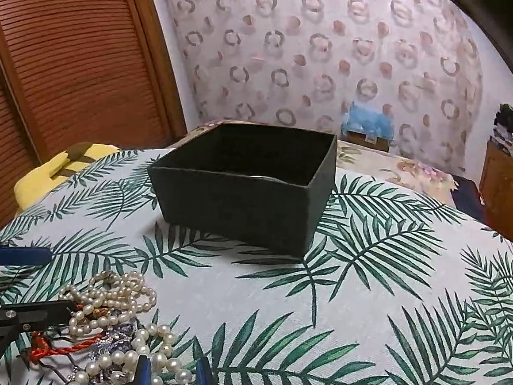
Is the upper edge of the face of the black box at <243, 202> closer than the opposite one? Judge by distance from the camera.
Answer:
yes
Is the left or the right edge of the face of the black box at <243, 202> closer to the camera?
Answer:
right
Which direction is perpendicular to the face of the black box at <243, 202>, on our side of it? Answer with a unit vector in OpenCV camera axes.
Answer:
x=-0.40, y=0.48, z=-0.79
